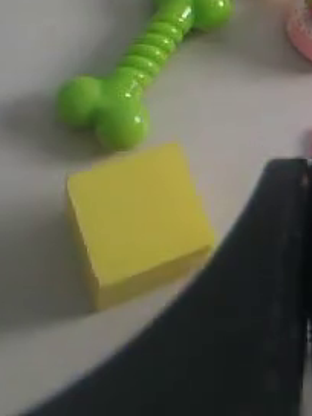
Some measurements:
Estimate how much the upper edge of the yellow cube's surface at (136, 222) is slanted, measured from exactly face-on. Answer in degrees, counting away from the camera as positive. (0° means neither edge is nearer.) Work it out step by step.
Normal (right, down, forward): [0.07, -0.31, -0.95]
Result: 17

